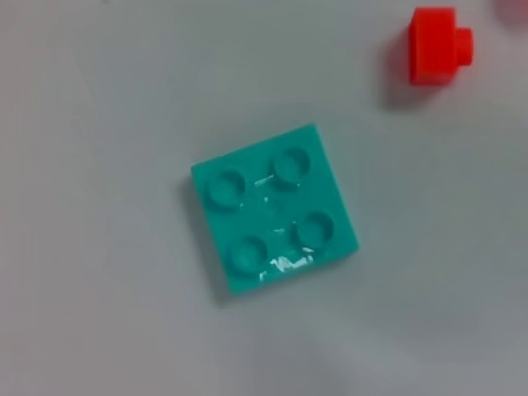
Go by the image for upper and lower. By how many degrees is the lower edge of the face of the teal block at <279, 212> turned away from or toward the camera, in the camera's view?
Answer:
0°
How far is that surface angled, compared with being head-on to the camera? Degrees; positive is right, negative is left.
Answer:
-3
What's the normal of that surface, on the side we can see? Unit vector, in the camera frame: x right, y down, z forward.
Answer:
x=-0.06, y=-0.01, z=-1.00
